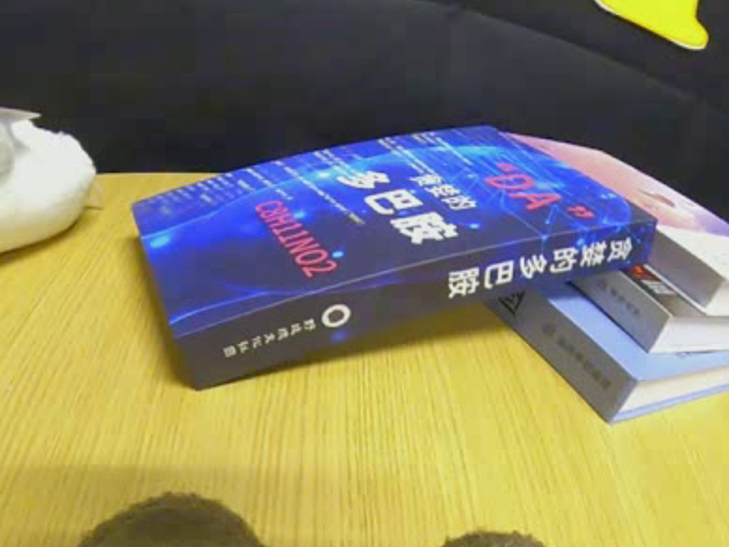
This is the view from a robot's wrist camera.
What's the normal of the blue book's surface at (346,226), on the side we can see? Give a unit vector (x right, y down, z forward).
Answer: (-0.08, -0.80, -0.59)
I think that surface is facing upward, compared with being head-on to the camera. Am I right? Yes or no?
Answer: yes
